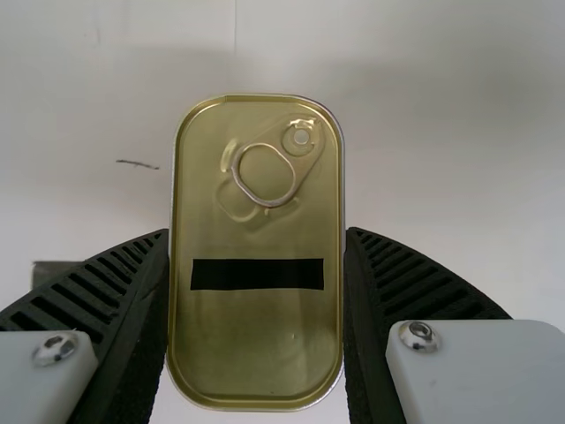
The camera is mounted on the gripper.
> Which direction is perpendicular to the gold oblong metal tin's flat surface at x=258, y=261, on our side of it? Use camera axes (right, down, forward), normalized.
[0.00, -0.08, -1.00]
